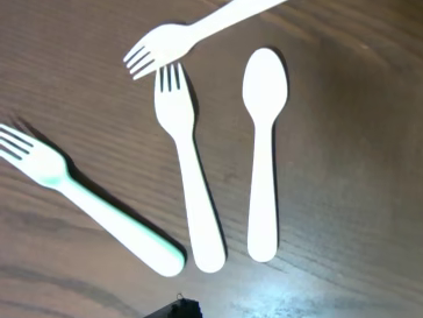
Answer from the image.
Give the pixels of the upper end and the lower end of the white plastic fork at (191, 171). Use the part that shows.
(165, 64) and (215, 271)
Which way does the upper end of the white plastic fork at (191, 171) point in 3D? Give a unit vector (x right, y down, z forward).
[-0.21, -0.97, 0.12]
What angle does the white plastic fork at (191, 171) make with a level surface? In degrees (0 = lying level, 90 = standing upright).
1°
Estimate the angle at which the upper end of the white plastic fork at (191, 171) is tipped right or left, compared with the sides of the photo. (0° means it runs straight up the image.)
14° left
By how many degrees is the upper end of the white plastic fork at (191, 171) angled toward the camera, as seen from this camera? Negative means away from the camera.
-6
